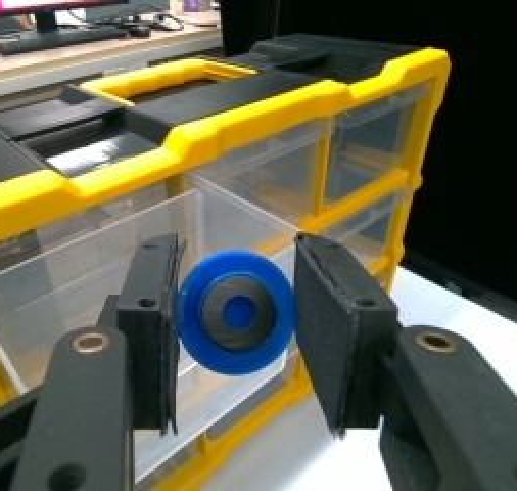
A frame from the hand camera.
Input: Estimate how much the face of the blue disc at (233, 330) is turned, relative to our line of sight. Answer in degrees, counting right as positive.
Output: 10
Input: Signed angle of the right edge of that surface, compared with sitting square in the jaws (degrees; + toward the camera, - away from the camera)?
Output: -4
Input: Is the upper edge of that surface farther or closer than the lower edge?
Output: closer
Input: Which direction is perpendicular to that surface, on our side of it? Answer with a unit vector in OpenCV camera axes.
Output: (0.22, 0.08, -0.97)
